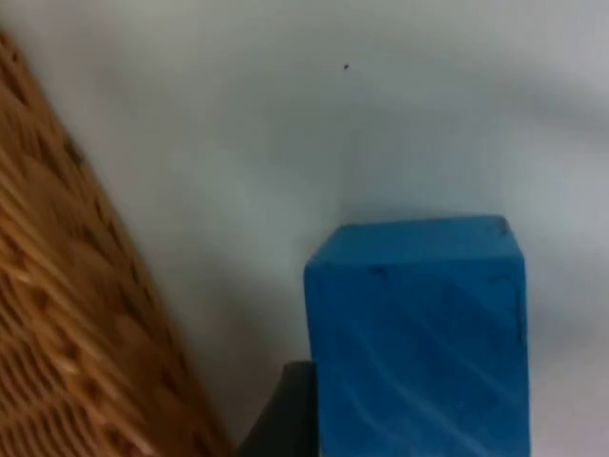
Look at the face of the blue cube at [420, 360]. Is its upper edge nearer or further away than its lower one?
Nearer.

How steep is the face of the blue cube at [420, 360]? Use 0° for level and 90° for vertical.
2 degrees.

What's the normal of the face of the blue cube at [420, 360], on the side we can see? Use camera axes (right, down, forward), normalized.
[-0.23, 0.17, -0.96]

